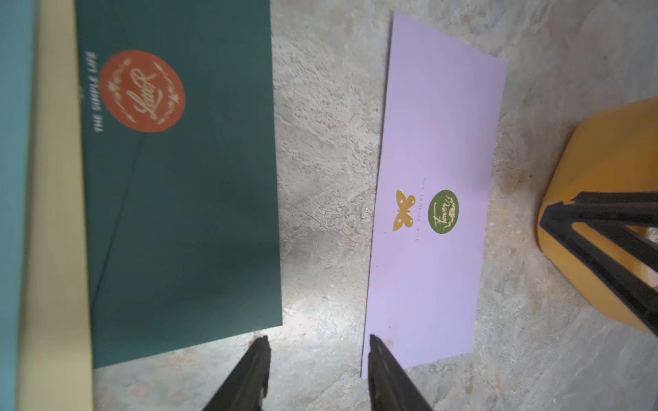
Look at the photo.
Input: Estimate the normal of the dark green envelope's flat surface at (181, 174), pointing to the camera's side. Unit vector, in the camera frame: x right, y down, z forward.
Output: [0.41, 0.10, -0.91]
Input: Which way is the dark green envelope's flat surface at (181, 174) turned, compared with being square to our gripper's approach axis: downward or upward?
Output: up
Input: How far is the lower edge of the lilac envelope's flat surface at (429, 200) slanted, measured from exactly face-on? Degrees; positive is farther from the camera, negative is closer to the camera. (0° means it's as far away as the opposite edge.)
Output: 7
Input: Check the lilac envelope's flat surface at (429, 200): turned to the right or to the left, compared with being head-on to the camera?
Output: right
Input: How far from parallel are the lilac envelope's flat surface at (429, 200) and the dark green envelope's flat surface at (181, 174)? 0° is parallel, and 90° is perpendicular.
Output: 1°
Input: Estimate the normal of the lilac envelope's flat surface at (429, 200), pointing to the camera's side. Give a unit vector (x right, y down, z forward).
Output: [0.40, 0.09, -0.91]
